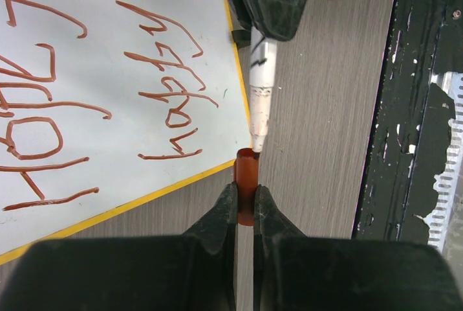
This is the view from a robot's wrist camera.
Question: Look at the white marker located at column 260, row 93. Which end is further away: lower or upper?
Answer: the lower end

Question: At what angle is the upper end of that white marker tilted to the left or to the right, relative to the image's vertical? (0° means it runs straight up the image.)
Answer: 3° to the right

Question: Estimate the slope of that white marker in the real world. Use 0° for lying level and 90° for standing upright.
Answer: 23°

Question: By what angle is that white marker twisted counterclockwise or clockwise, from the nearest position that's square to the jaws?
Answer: 2° clockwise

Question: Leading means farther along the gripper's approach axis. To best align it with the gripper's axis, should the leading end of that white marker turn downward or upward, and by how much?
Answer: turn it 70° downward

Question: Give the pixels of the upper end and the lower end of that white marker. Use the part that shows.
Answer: column 264, row 27 and column 257, row 153

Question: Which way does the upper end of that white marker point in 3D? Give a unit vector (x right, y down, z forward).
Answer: [0.00, -0.87, -0.50]

